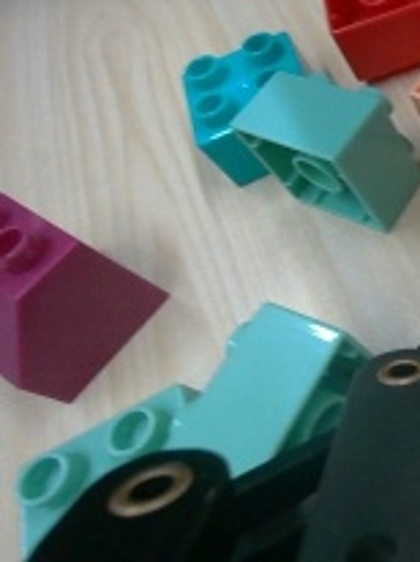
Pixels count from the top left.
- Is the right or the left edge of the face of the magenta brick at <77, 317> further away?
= right
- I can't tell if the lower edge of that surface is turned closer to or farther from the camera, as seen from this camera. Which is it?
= farther
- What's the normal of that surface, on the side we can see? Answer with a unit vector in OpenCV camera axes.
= [0.56, 0.41, -0.72]
